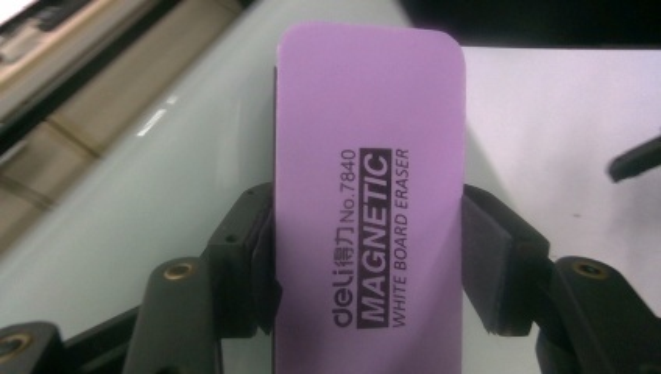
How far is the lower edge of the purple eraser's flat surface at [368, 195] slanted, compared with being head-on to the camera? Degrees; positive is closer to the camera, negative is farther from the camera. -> 1
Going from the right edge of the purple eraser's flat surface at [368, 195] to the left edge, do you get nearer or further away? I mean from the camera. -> Nearer
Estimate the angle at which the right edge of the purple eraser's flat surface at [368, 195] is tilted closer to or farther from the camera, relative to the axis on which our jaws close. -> 4 deg farther
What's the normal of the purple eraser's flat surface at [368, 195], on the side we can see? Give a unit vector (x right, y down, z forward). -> (0.07, -0.04, -1.00)
